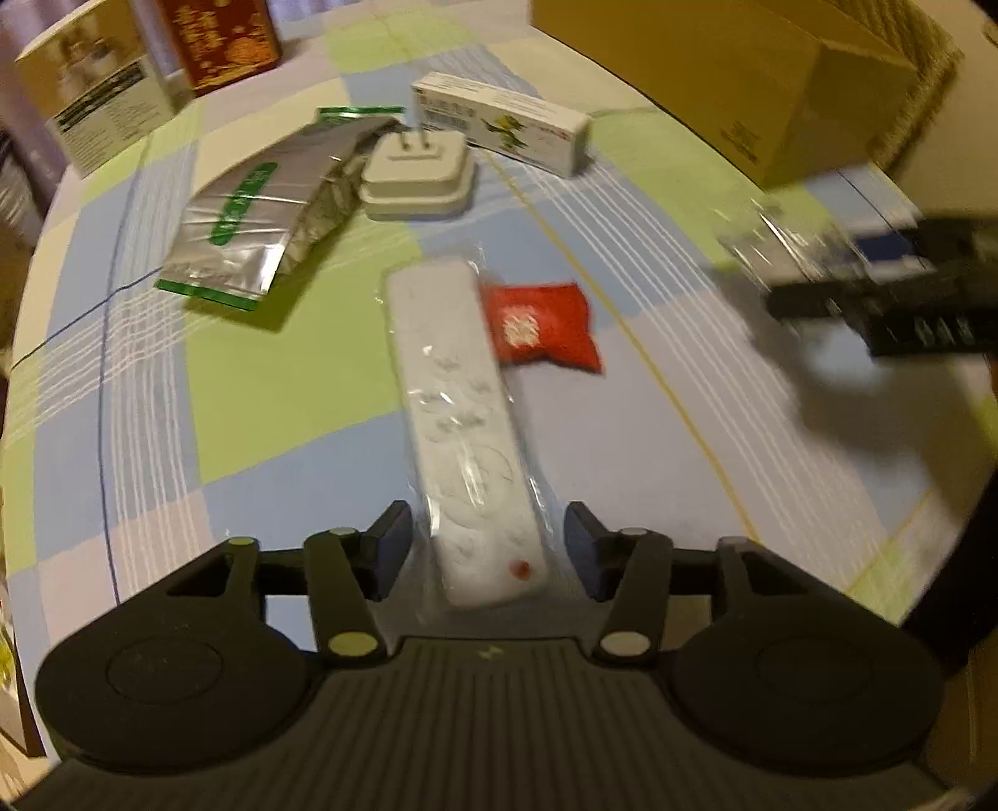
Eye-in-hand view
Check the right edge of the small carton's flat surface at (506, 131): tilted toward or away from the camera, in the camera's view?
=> Toward the camera.
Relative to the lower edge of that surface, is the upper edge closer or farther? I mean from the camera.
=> Closer.
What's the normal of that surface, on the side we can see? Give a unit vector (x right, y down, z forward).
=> (-0.53, 0.78, -0.34)
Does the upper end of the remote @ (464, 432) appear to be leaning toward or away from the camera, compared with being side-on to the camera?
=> Away from the camera.
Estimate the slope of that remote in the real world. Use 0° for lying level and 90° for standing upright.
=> 1°.
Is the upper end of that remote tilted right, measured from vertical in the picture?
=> No.
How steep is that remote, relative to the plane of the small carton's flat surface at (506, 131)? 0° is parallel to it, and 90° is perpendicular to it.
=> 44°.
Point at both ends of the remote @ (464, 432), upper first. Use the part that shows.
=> (427, 261) and (505, 602)
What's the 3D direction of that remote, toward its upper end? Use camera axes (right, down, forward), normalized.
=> (-0.24, -0.90, 0.37)
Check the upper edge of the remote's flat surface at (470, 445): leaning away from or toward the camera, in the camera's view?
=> Away from the camera.
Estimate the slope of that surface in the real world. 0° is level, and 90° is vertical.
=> 2°.
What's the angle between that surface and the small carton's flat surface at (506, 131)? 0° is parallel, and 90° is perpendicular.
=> 90°.
